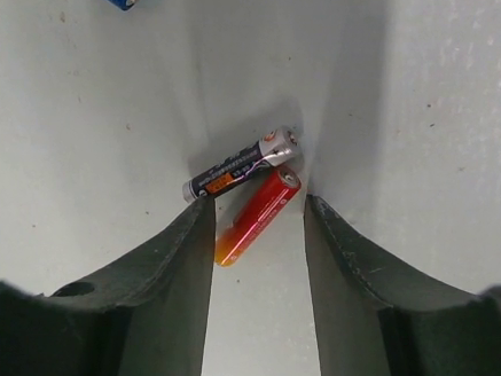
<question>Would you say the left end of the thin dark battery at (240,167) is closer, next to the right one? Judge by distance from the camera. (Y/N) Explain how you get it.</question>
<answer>Ends: left (184,196); right (296,138)
Axis, right to left (right, down, forward): x=-0.82, y=0.41, z=0.39
Result: N</answer>
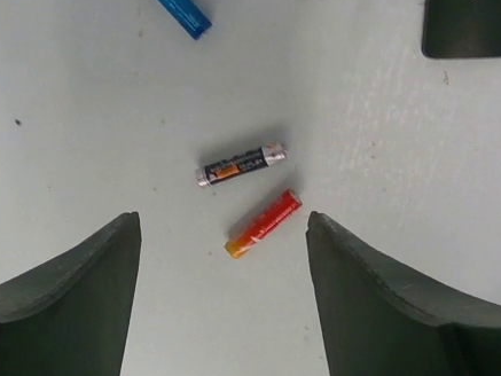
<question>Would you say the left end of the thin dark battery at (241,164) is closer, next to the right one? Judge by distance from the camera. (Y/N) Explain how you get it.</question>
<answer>Ends: left (196,179); right (286,149)
Axis, right to left (right, down, forward): x=-0.93, y=0.31, z=0.18
Result: N</answer>
